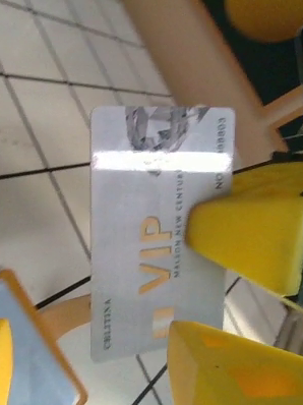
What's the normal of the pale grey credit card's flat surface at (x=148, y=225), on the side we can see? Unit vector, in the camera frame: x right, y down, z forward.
(0.49, 0.19, -0.85)

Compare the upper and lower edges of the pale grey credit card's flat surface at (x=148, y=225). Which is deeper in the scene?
The lower edge.

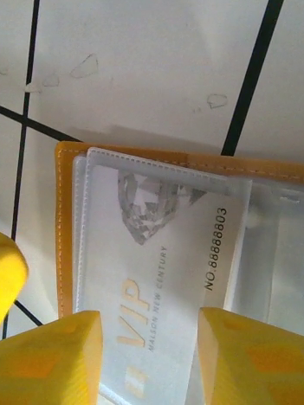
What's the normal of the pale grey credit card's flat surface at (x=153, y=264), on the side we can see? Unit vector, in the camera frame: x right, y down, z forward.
(-0.56, 0.15, -0.81)

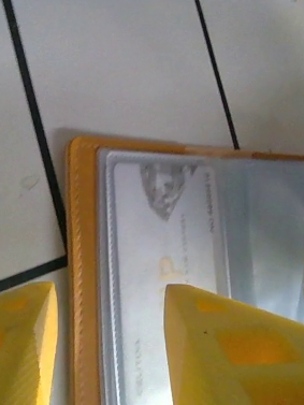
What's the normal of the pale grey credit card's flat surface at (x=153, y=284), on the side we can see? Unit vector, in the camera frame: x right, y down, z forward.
(0.62, -0.09, -0.78)

